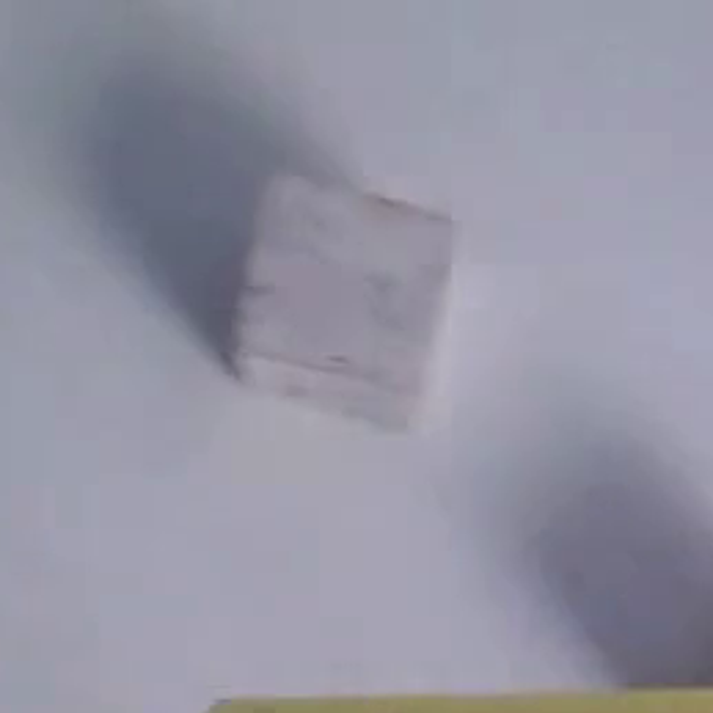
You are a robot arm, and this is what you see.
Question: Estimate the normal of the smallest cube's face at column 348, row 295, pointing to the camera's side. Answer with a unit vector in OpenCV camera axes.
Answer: [0.05, -0.22, -0.97]

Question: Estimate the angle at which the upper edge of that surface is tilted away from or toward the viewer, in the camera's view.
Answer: 15 degrees away.

